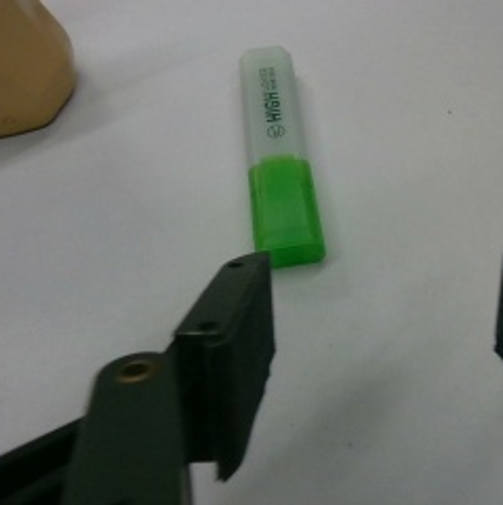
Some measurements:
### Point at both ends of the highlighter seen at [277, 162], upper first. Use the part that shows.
[258, 48] and [295, 265]

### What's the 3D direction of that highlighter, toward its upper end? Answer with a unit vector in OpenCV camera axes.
[-0.09, -0.81, 0.59]

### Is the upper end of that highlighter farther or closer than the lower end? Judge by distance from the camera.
Farther.

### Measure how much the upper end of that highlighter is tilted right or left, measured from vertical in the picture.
10° left.

